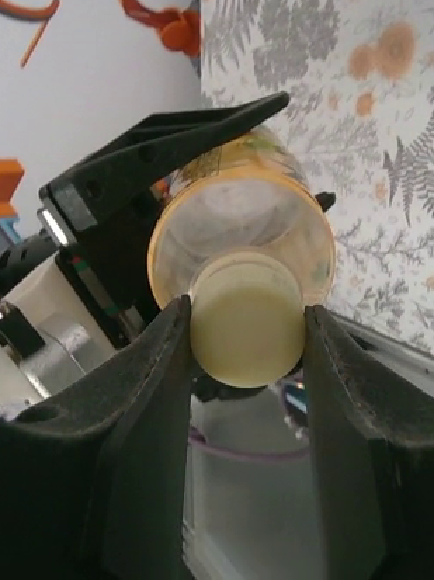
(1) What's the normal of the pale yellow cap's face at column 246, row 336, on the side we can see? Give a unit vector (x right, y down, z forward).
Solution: x=-0.06, y=0.34, z=-0.94
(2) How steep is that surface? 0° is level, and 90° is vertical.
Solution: 58 degrees.
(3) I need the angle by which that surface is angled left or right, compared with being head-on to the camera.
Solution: Left by 1 degree.
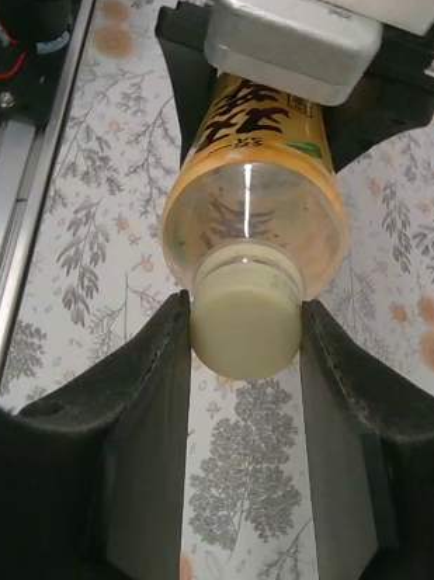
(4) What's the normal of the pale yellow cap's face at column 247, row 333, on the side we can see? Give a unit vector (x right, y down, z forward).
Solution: x=-0.05, y=0.44, z=-0.90
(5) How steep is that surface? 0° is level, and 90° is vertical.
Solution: 49 degrees.
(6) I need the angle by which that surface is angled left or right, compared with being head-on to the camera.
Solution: 0 degrees.
